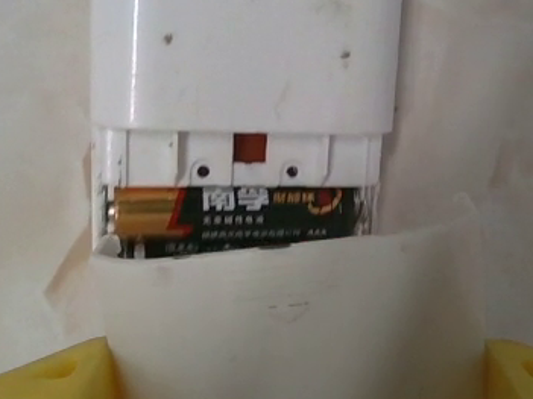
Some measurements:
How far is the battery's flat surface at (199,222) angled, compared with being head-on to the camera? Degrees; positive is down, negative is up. 25
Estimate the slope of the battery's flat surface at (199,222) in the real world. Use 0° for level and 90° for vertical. 10°.
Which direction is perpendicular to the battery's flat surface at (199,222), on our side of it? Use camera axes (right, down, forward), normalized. [0.15, 0.39, -0.91]
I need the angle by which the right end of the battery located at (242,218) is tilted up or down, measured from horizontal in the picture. Up by 3°.
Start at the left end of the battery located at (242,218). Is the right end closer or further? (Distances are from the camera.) Further.
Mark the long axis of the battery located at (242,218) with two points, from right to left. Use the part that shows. (367,212) and (113,224)
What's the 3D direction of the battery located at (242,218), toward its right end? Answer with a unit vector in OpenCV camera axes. [0.98, -0.04, 0.18]
